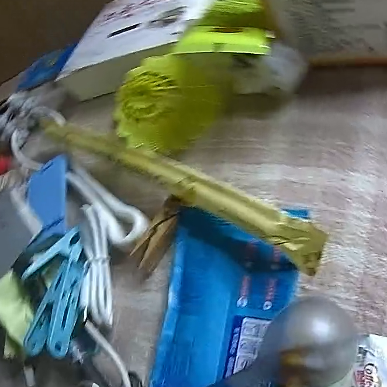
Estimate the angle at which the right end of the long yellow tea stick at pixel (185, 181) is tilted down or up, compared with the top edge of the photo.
25° down
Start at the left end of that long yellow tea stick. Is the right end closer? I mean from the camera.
yep
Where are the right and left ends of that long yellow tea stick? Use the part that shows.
(325, 256) and (40, 123)
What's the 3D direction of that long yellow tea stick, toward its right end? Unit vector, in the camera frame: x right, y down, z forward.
(0.71, 0.36, -0.61)
